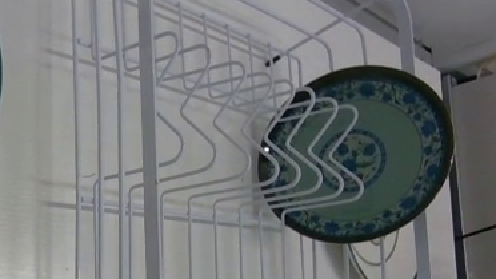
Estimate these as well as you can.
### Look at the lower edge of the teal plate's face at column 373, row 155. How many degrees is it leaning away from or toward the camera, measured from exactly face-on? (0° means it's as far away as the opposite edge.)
0°

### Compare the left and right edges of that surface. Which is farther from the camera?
Left

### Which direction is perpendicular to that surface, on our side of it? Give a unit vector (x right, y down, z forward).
x=-0.37, y=-0.03, z=-0.93

